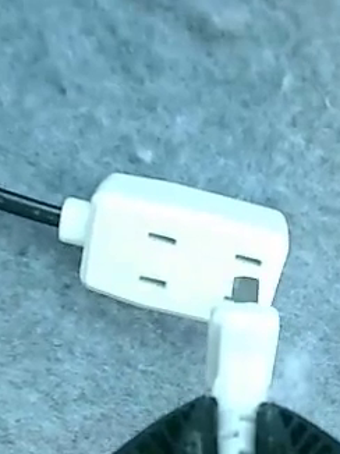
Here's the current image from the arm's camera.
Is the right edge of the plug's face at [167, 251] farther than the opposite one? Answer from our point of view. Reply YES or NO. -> NO
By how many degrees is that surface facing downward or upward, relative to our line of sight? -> down by 21 degrees
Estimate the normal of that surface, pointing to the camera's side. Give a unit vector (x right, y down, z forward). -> (-0.19, 0.32, -0.93)
